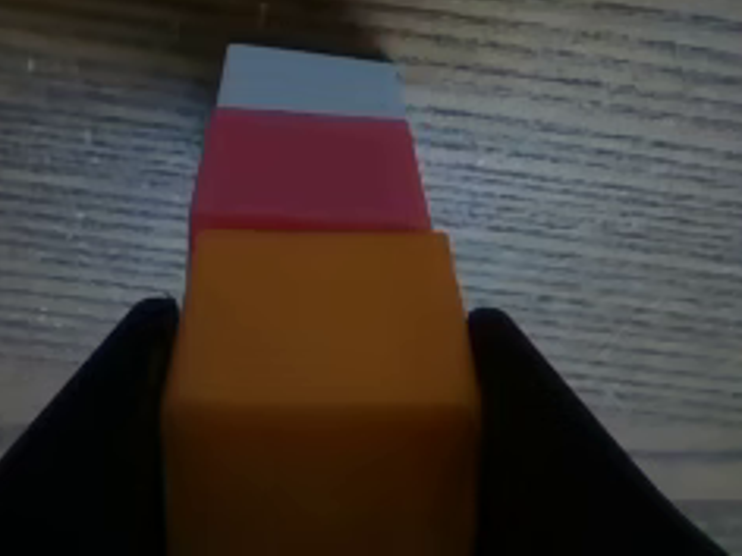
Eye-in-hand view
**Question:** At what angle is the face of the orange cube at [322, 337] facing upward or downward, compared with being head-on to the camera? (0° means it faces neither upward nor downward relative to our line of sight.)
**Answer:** 48° up

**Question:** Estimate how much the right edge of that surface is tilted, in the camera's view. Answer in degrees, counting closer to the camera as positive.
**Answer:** -3

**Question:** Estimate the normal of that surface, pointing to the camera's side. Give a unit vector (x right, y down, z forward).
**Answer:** x=0.06, y=-0.78, z=-0.63

